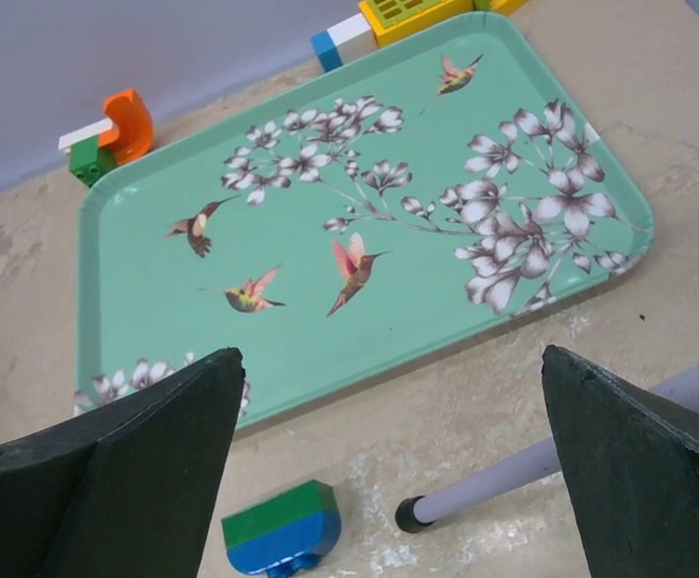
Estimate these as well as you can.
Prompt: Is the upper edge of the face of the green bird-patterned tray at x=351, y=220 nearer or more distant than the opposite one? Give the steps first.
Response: Normal (right, down, forward): x=-0.32, y=-0.45, z=-0.83
Result: more distant

